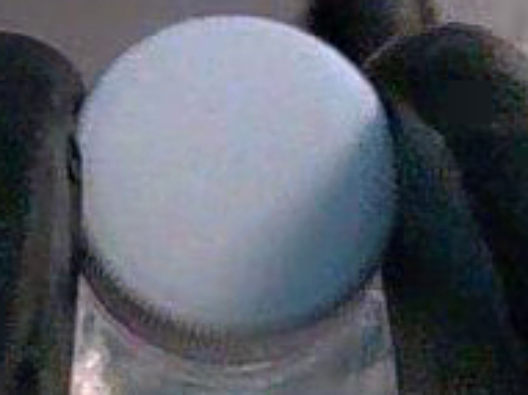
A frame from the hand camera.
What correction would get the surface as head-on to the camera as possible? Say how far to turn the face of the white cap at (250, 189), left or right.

Turn it 2 degrees left.

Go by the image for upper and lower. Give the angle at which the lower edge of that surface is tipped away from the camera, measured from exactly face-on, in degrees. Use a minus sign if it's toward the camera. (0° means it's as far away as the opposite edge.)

-16

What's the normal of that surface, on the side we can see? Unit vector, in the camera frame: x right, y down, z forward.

(0.04, -0.27, -0.96)

